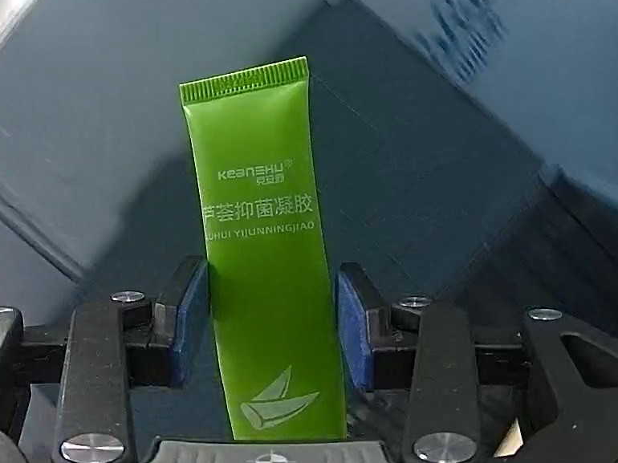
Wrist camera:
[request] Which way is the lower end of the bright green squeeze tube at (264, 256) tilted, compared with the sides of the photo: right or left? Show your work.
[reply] Ends: lower (295, 444); upper (234, 66)
Result: right
